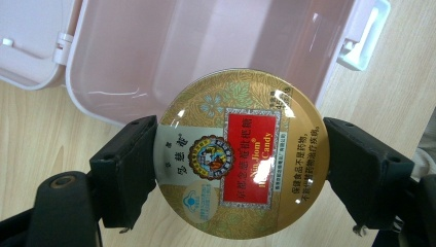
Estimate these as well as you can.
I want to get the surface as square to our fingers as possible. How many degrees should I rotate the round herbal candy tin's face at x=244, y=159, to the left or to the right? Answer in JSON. {"turn": "right", "degrees": 3}
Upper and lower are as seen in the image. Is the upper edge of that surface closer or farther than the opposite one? closer
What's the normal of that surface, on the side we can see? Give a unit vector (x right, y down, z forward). [-0.05, 0.15, -0.99]
